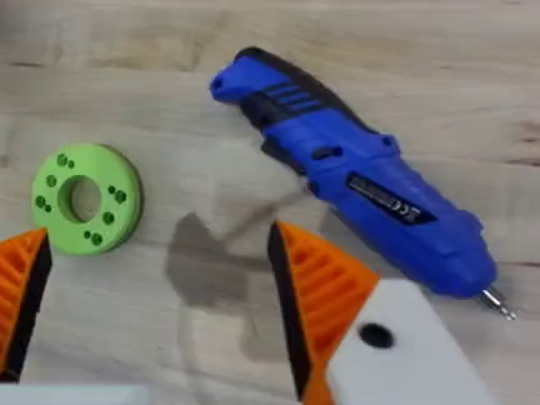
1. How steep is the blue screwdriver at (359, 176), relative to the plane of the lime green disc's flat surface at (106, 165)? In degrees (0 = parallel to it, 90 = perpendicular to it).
2 degrees
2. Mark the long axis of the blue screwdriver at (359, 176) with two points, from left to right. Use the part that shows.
(233, 55) and (510, 321)
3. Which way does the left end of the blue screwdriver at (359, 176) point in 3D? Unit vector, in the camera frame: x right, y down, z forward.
(-0.67, -0.73, 0.11)
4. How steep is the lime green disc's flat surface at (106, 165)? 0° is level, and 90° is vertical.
1 degree
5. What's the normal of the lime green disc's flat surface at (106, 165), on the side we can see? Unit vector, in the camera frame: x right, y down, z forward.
(-0.07, -0.04, -1.00)
